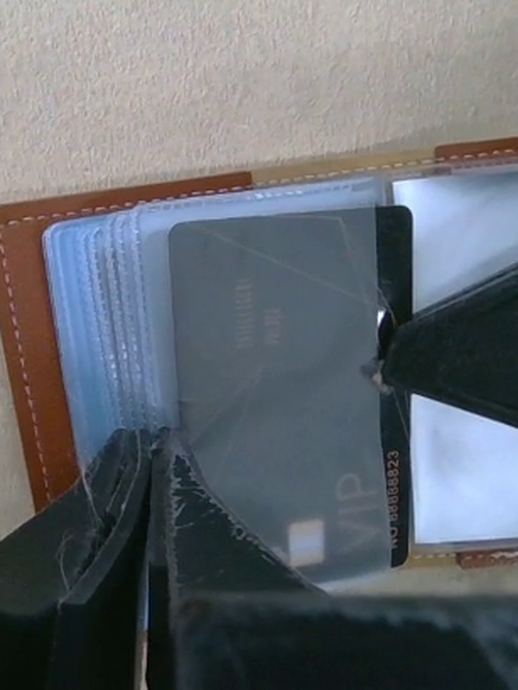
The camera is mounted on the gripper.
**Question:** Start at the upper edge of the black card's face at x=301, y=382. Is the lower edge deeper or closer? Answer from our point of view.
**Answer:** Deeper

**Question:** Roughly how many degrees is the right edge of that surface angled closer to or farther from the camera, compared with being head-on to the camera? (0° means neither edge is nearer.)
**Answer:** Farther from the camera by 17°

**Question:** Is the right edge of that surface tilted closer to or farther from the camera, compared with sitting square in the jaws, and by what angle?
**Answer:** Farther from the camera by 8°

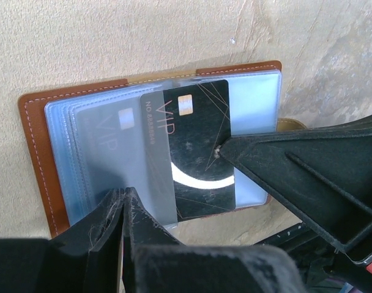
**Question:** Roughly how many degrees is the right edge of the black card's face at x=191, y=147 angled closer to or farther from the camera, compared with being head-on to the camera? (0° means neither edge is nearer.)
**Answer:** Farther from the camera by 25°

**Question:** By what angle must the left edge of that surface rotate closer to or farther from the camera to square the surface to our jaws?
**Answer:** Turn it farther from the camera by 12°

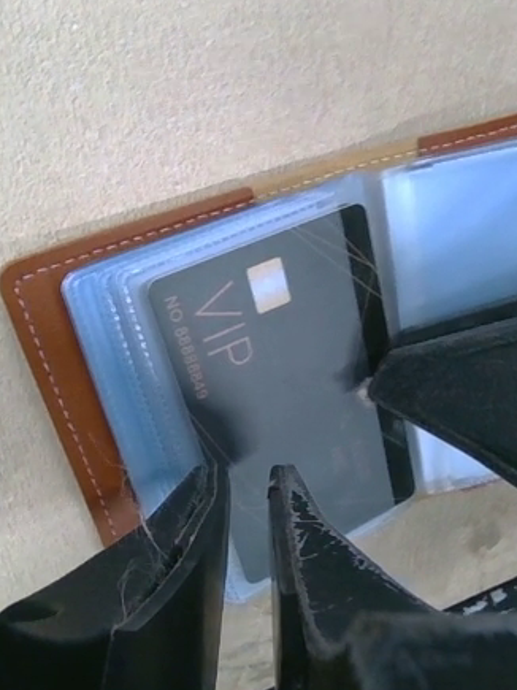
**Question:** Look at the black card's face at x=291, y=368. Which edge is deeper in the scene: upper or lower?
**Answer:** The lower edge

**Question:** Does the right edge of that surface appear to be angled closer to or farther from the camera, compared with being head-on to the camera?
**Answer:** Farther from the camera

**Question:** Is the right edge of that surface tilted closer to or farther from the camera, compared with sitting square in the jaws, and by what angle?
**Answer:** Farther from the camera by 24°

